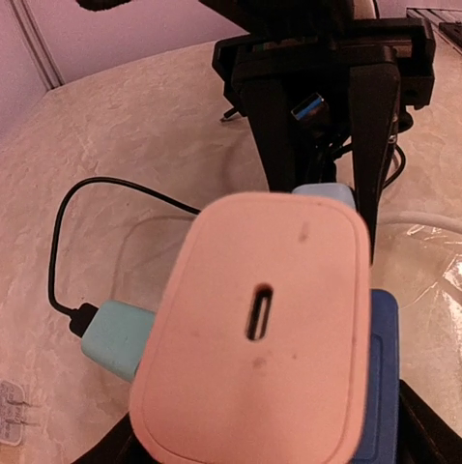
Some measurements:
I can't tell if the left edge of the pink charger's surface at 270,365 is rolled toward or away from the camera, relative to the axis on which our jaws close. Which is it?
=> away
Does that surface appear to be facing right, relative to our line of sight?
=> no
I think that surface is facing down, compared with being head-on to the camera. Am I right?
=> no
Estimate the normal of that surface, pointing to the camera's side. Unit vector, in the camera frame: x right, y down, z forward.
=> (-0.26, -0.56, -0.79)
